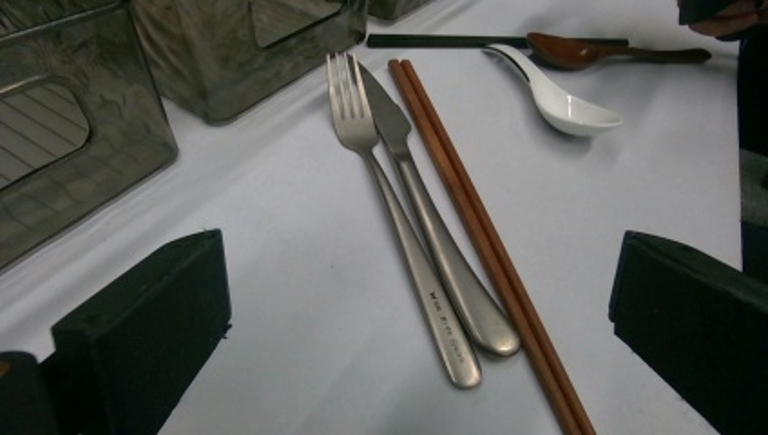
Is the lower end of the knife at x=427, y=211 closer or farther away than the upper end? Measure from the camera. closer
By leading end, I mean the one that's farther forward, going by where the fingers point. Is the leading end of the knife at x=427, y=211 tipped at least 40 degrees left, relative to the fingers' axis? no
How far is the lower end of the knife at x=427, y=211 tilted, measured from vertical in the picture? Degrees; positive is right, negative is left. 24
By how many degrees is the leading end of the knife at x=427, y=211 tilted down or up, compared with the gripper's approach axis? 34 degrees up
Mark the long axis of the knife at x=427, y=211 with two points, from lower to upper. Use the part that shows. x=494, y=361 and x=362, y=65
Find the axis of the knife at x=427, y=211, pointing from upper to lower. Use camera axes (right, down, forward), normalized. (0.26, 0.75, -0.60)
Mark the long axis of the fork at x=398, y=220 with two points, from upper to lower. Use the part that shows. x=325, y=56 and x=472, y=386
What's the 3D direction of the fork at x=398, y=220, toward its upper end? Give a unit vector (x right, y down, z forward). (-0.31, -0.75, 0.58)
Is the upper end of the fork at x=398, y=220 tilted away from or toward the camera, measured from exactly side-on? away
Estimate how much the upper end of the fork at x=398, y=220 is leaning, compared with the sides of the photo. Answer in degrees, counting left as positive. 24
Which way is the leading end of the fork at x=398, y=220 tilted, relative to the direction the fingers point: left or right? left
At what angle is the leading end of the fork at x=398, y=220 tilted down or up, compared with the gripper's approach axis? 35 degrees up
